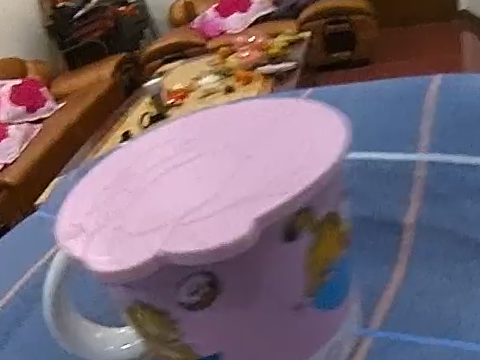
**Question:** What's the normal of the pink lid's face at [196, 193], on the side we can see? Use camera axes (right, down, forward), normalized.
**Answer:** x=-0.28, y=-0.84, z=-0.46

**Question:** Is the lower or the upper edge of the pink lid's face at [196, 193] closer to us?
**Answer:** lower

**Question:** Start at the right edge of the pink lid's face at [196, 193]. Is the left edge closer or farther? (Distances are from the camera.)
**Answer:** farther

